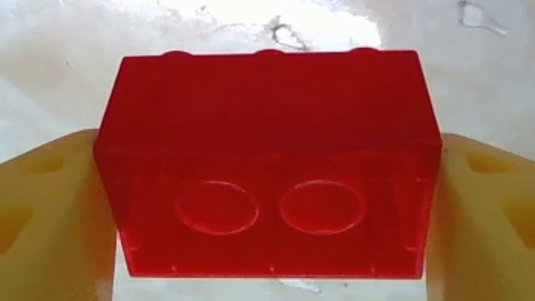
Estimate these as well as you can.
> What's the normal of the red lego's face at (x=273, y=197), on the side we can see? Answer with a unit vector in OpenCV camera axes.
x=-0.04, y=0.73, z=-0.68
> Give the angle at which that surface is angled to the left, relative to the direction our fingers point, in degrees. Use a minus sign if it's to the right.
3
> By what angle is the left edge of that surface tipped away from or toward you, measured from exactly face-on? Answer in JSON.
{"direction": "away", "degrees": 3}
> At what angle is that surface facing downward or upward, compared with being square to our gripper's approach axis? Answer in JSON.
{"direction": "down", "degrees": 2}
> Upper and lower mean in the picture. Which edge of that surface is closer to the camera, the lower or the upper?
Upper
